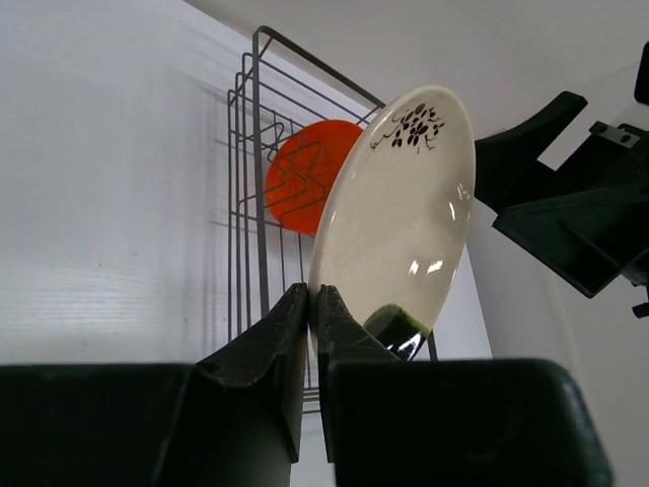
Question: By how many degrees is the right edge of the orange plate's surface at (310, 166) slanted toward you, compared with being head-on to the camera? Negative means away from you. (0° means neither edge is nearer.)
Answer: 19

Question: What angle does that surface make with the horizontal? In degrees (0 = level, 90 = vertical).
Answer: 61 deg.

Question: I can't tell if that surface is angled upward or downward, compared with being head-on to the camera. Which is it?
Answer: Up.

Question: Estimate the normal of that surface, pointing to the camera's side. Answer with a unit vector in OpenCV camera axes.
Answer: x=-0.27, y=-0.21, z=-0.94

